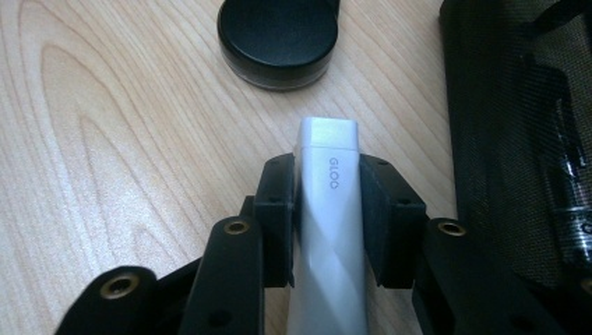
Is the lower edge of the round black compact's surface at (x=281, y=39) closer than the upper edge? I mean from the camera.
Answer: yes
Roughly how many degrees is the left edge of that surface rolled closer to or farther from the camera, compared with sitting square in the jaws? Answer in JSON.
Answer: {"direction": "closer", "degrees": 6}
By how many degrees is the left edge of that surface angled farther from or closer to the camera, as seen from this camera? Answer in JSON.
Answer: {"direction": "closer", "degrees": 6}
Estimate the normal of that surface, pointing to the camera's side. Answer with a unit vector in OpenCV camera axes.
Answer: x=0.11, y=-0.35, z=-0.93
